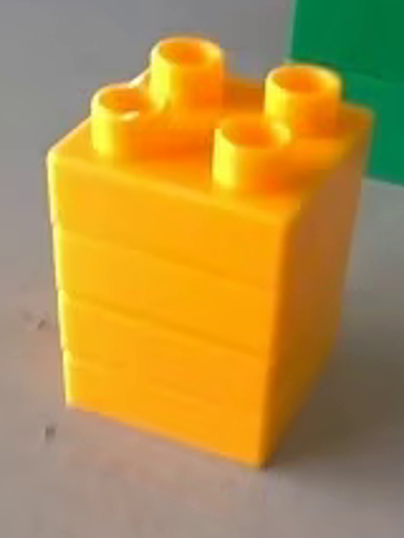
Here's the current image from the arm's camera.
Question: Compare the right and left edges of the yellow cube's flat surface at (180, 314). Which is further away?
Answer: Left

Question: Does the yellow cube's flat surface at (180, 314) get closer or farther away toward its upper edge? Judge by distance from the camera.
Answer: Closer

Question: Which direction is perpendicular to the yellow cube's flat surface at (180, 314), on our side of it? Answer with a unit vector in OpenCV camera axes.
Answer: (-0.41, 0.41, -0.82)

